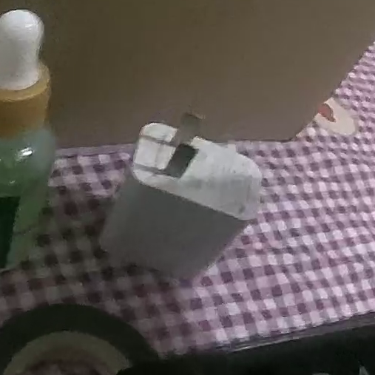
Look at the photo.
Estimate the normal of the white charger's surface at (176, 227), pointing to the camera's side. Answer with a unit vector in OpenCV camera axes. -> [-0.14, 0.74, -0.66]
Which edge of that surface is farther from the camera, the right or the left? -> the left edge
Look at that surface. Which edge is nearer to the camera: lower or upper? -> the upper edge
